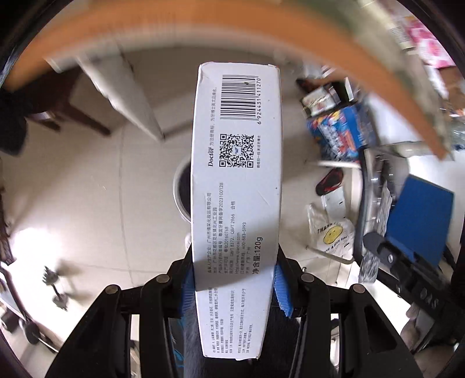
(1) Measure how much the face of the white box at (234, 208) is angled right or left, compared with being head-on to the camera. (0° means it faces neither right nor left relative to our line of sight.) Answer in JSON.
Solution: {"direction": "none", "degrees": 0}
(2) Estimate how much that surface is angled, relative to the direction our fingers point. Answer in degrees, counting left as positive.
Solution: 0
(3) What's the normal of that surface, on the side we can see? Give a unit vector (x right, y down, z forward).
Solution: [0.00, 0.04, -1.00]
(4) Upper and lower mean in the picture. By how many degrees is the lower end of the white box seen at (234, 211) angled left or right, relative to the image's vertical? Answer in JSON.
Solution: {"direction": "left", "degrees": 1}
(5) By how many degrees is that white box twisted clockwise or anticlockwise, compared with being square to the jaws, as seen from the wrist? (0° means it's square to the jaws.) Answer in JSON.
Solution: {"direction": "clockwise", "degrees": 1}
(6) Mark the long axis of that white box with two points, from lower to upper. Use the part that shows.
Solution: (231, 359) and (236, 61)
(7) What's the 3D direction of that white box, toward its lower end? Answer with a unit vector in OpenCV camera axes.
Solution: [-0.02, 1.00, 0.04]
